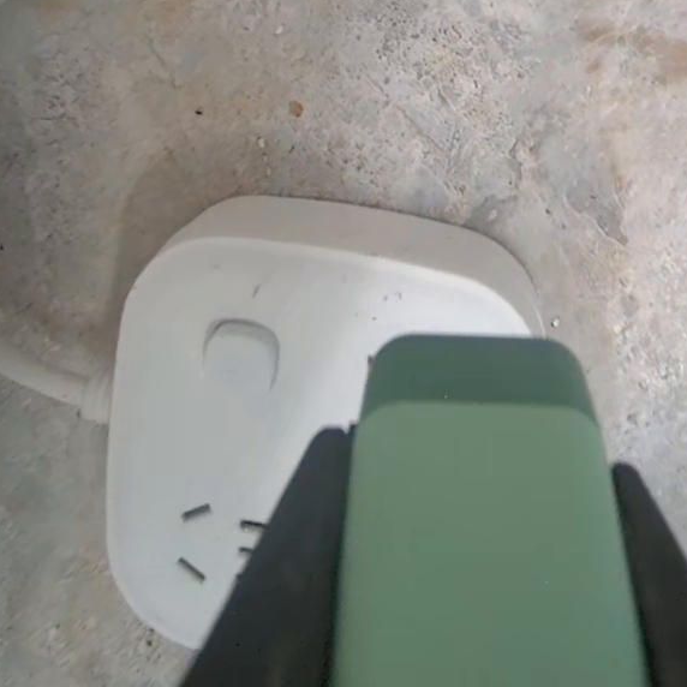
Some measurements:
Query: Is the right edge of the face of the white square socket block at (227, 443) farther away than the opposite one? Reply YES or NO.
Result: NO
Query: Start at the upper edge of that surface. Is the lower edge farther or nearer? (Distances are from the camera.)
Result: farther
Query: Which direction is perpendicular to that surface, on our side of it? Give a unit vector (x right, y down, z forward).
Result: (-0.20, 0.47, -0.86)
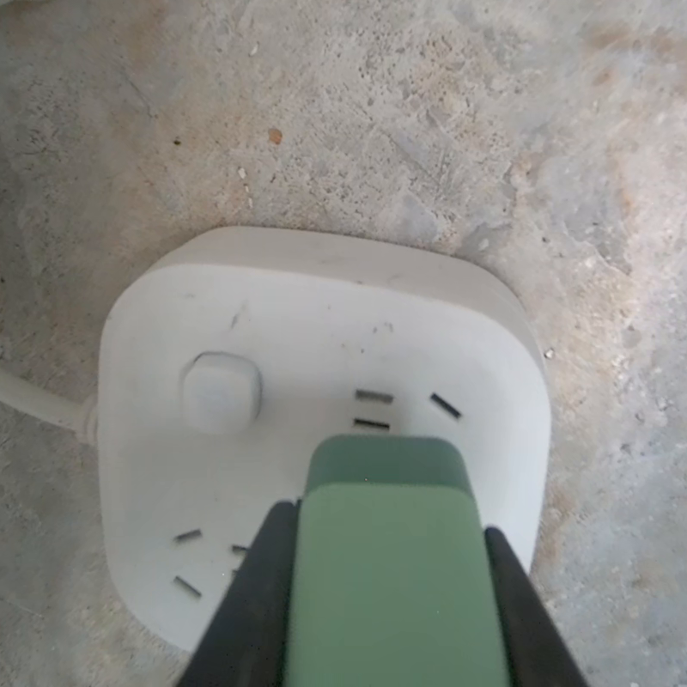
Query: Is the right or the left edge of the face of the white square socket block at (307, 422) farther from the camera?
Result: left
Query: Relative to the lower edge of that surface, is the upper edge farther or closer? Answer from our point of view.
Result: closer
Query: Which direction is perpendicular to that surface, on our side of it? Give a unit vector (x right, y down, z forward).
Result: (-0.18, 0.46, -0.87)
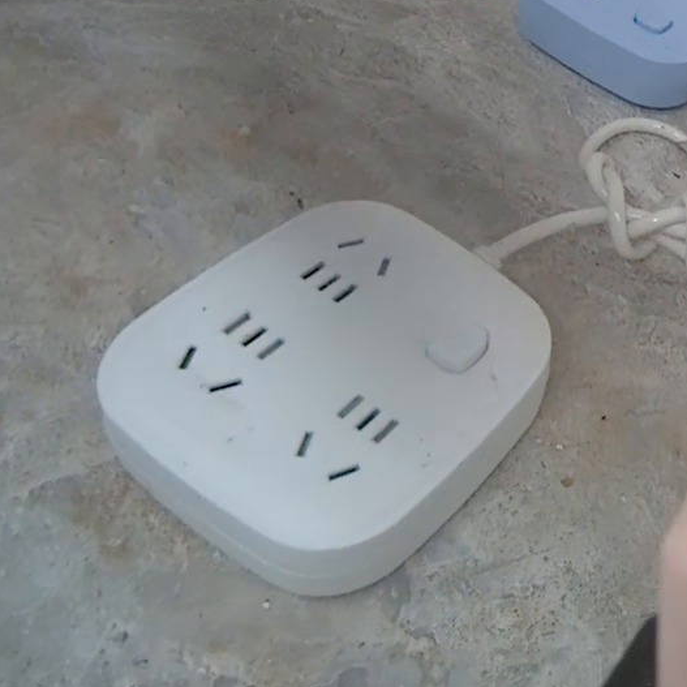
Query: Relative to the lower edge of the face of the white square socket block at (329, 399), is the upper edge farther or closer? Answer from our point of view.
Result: farther
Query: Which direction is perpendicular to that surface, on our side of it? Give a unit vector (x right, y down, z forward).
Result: (-0.06, -0.58, -0.81)
